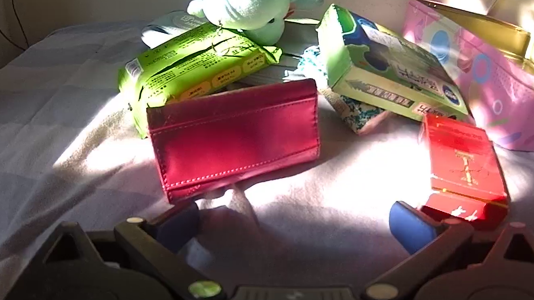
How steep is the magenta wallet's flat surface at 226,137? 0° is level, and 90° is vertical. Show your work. Normal (right, down, forward): [0.38, 0.27, -0.89]
Up: [0.02, -0.75, -0.66]
Result: 67°
